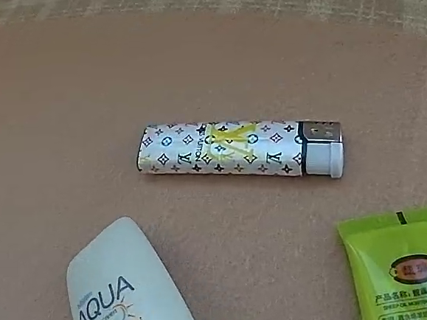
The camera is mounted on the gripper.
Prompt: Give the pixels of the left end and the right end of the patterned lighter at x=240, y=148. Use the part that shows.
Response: x=136, y=150 and x=344, y=152

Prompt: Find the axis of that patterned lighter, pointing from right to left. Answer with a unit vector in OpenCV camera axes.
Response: [-0.95, 0.00, 0.32]

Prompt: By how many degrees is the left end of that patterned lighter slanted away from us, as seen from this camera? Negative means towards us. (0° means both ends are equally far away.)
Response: 16

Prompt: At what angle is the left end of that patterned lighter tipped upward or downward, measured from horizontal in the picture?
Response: 1 deg upward

